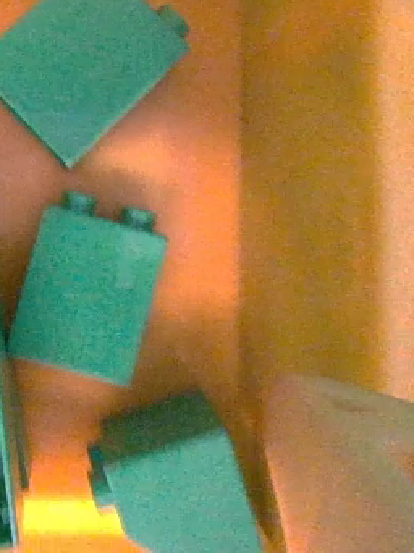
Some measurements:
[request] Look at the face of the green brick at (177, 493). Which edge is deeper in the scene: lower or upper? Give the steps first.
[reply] Normal (right, down, forward): (0.15, 0.08, -0.99)
Result: lower
